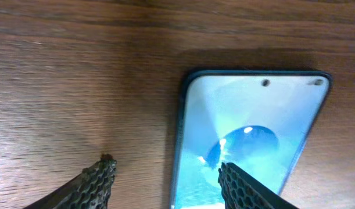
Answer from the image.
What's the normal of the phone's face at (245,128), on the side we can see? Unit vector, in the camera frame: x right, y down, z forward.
[0.22, 0.46, -0.86]
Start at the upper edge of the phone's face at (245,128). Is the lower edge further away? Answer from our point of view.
yes
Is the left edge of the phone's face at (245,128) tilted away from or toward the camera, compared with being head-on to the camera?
toward
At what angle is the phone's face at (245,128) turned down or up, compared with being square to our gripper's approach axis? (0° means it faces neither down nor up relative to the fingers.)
2 degrees down
